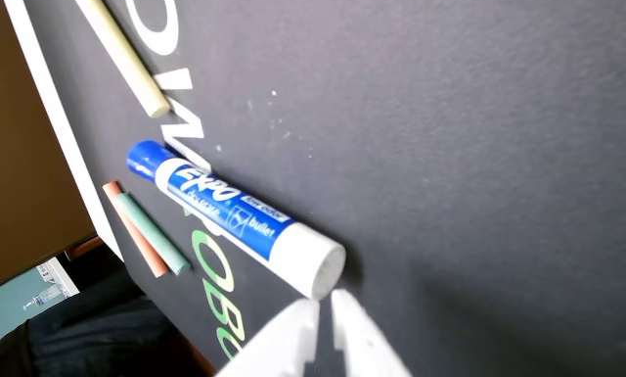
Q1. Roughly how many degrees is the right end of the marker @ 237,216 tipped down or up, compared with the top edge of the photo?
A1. 33° down

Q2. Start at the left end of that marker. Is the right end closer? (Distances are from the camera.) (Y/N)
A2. Y

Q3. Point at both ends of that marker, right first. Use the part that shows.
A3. 336,281 and 131,148

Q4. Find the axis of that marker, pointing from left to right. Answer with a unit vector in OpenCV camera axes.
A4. x=0.77, y=0.37, z=-0.53

